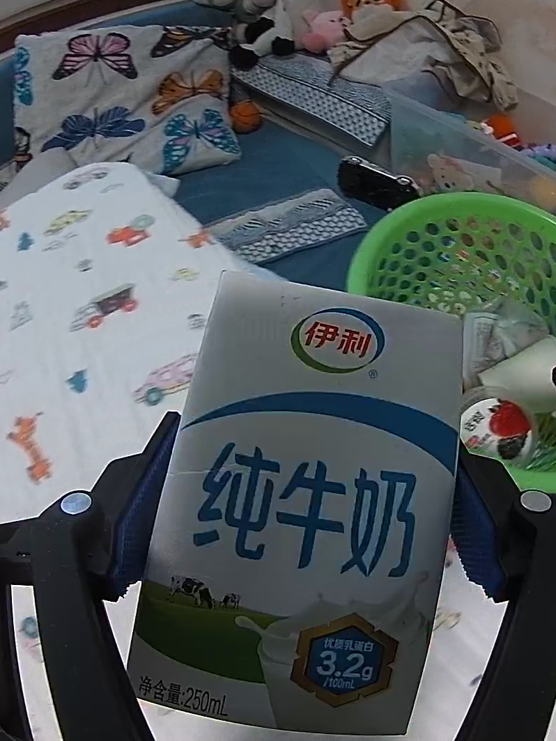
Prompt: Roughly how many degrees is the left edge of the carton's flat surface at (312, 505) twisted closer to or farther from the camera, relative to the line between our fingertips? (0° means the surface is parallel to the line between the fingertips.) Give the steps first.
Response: Normal (right, down, forward): (0.02, -0.38, -0.92)
Line between the fingertips: (1.00, 0.01, -0.04)
Result: 3 degrees closer

